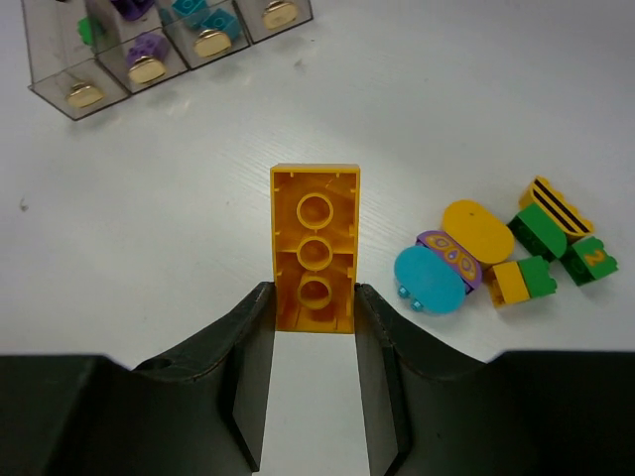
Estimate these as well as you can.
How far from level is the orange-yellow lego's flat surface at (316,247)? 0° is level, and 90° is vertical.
32°
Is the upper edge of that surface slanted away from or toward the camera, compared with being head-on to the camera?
toward
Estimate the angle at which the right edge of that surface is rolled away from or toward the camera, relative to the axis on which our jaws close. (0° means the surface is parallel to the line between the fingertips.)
toward by 2°
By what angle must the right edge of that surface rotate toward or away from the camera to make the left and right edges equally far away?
turn it away from the camera by 3°
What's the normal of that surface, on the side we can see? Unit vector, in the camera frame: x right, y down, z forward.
[-0.05, 0.26, -0.96]
